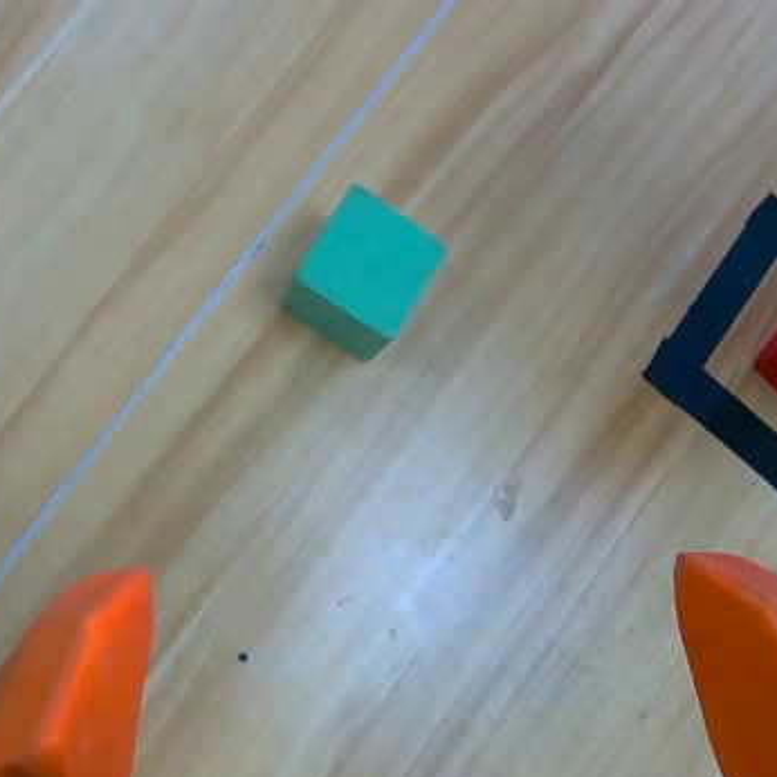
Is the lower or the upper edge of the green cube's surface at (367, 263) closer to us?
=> the lower edge
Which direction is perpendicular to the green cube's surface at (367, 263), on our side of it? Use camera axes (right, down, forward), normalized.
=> (0.22, -0.17, -0.96)
